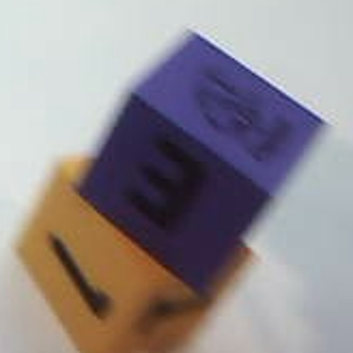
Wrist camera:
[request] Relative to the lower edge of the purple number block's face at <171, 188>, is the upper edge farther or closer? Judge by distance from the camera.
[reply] closer
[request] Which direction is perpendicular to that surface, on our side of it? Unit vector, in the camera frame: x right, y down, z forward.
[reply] [-0.42, 0.48, -0.77]
